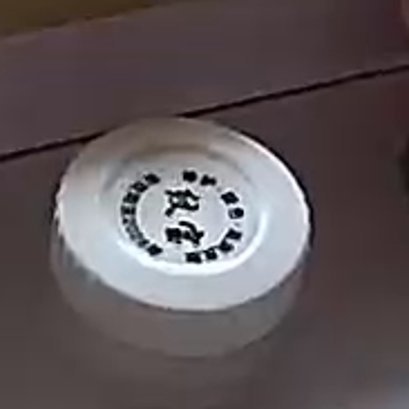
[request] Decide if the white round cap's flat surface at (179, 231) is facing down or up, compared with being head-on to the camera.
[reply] up
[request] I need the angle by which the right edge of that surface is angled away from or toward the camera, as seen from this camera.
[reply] away by 8°
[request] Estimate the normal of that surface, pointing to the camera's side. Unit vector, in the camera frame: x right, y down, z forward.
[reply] [0.13, -0.64, -0.76]
